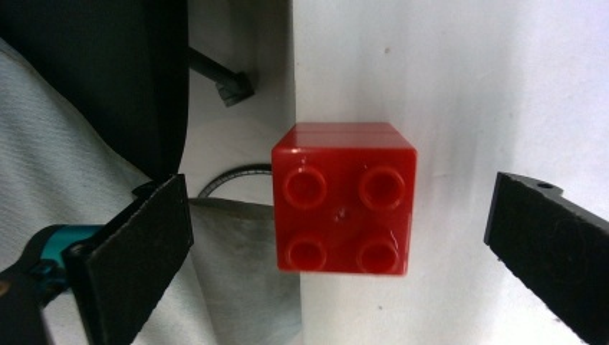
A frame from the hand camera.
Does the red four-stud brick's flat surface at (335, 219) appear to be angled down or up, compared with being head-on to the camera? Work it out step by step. Normal (right, down, forward): [-0.09, 0.27, -0.96]
Result: down
